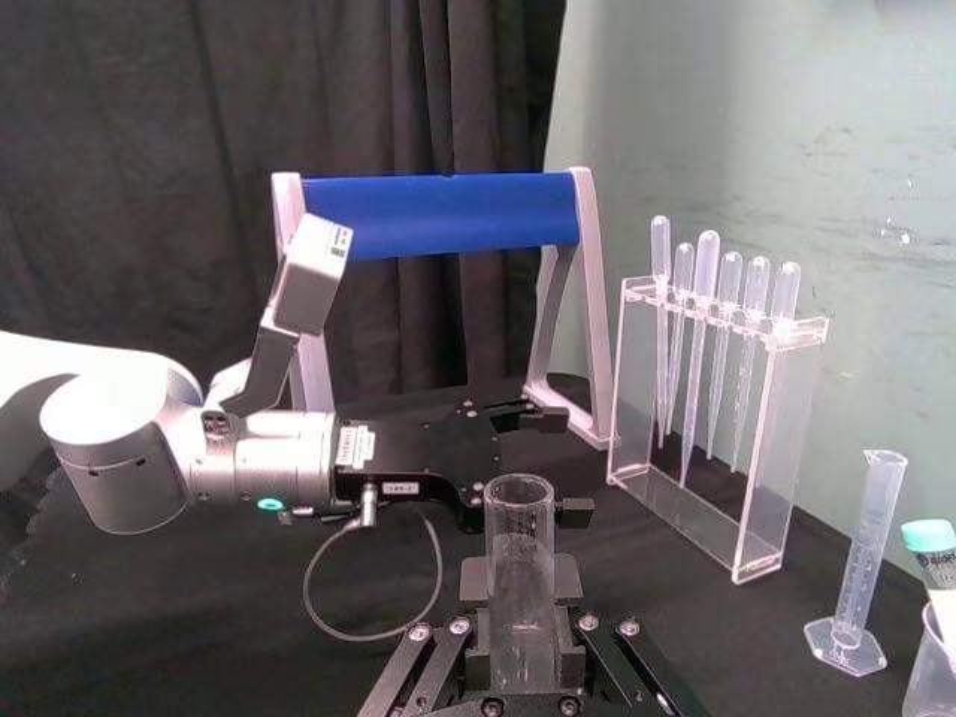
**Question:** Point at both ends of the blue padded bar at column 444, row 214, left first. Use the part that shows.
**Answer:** column 307, row 221 and column 577, row 208

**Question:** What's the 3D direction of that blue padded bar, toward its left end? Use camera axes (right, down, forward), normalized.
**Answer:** [-0.90, 0.15, -0.42]

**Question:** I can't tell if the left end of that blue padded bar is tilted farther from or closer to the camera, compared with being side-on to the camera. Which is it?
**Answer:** Closer to the camera

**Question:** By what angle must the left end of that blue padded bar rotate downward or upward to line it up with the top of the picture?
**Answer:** Turn it upward by 3 degrees

